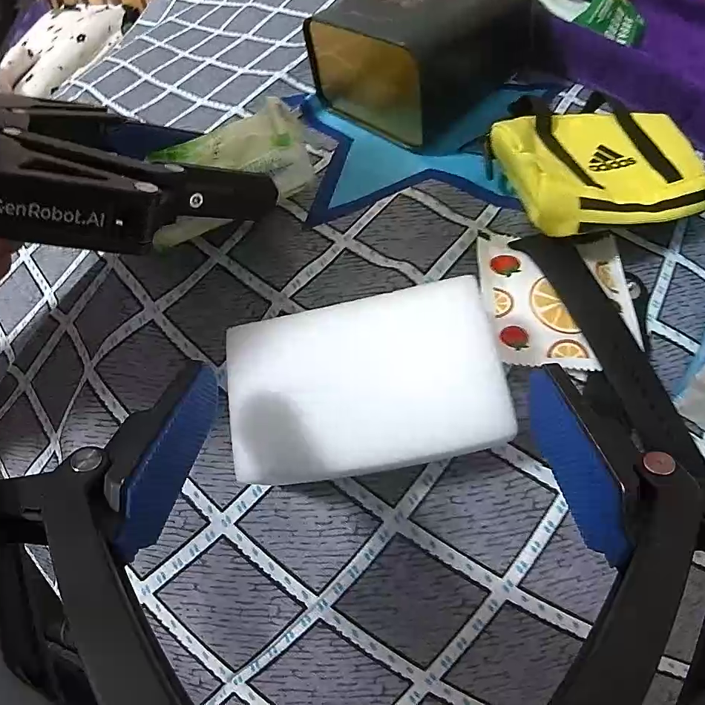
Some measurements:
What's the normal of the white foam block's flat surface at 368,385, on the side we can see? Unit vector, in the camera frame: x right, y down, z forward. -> x=-0.19, y=-0.29, z=-0.94
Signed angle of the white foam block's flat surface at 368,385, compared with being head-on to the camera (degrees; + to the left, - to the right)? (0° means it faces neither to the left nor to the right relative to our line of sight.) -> 9
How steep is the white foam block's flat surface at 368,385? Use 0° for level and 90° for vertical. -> 8 degrees.
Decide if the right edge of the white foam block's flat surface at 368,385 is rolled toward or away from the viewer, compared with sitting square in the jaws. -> Toward the viewer.
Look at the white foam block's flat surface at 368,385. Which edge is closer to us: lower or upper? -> The lower edge.
